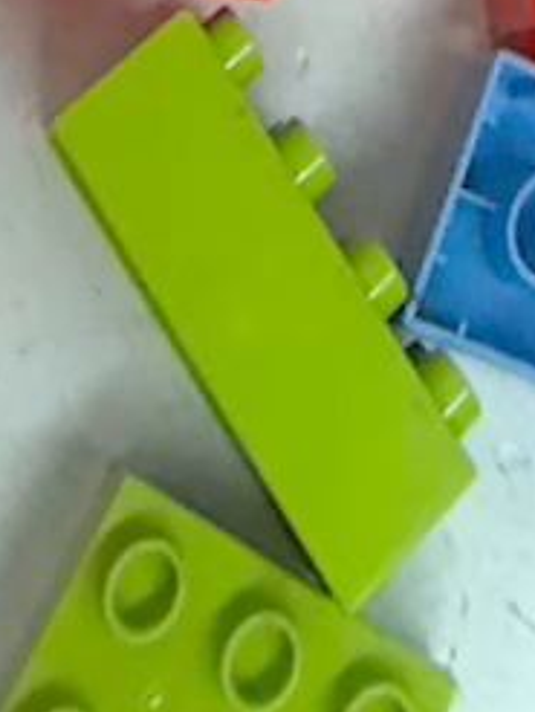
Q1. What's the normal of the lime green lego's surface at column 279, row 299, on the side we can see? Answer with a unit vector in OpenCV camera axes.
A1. (0.14, 0.01, -0.99)

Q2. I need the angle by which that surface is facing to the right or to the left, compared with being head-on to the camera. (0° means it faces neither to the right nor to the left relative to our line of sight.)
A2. 8 deg to the right

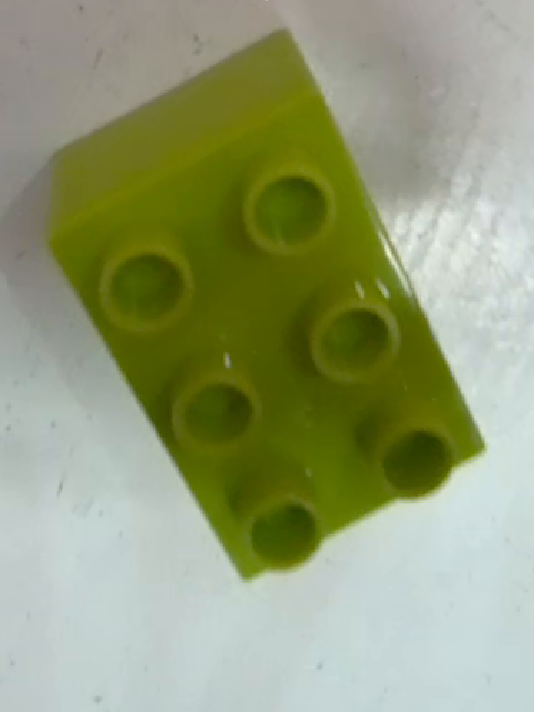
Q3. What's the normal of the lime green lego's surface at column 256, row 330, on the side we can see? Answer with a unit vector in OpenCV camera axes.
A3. (0.17, 0.55, -0.82)

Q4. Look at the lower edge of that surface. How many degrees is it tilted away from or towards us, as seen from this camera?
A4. 32 deg away from us

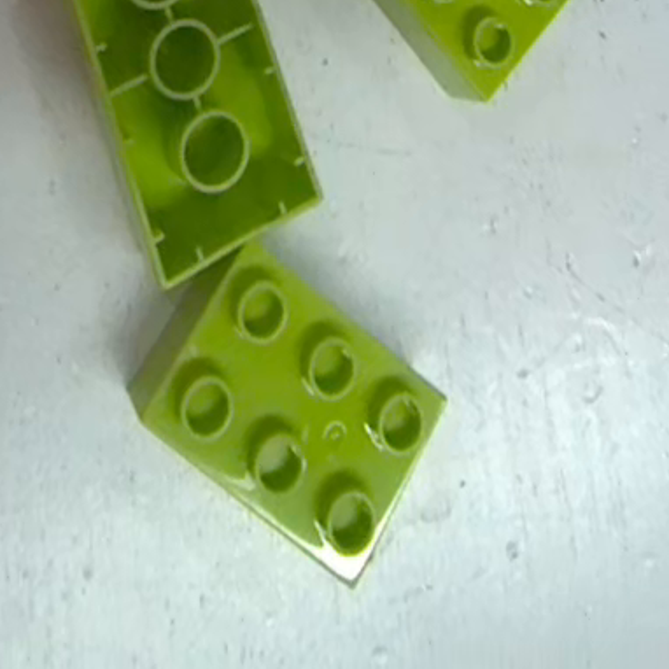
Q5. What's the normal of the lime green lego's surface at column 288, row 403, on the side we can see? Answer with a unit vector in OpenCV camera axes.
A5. (0.28, 0.18, -0.94)

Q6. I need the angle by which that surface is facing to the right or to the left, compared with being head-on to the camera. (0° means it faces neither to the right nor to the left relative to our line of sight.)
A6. 14 deg to the right

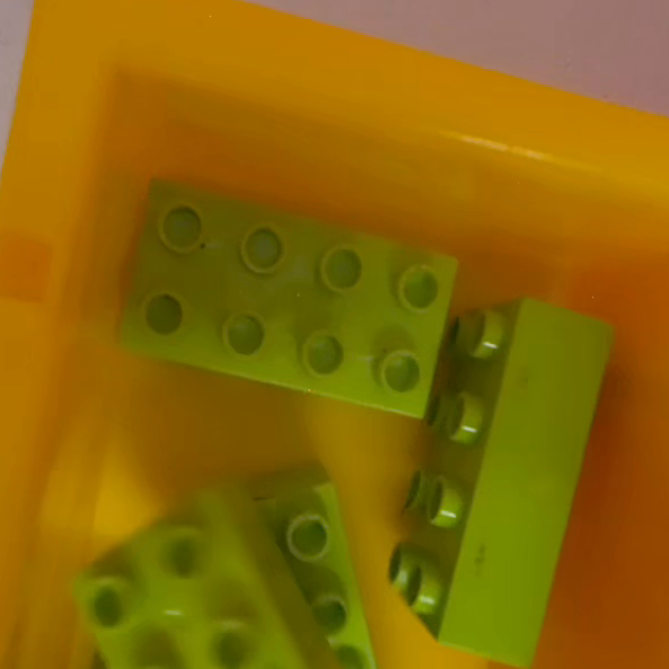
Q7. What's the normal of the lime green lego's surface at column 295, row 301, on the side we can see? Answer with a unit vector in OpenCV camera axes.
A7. (0.18, 0.07, -0.98)

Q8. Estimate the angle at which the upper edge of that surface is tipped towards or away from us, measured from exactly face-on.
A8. 2 deg towards us

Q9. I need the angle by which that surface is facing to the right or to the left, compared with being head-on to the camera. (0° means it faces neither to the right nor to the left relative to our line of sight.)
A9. 8 deg to the right

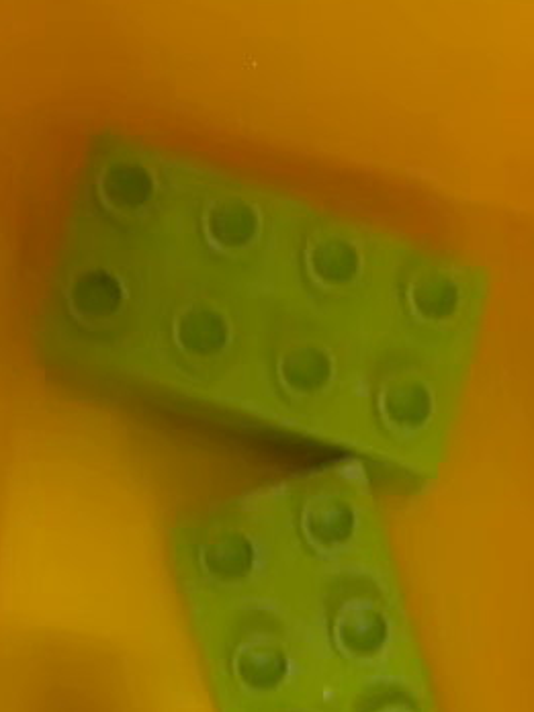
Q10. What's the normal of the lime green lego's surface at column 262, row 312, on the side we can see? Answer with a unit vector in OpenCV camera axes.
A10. (0.07, -0.22, -0.97)

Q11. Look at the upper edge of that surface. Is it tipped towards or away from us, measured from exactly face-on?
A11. away from us

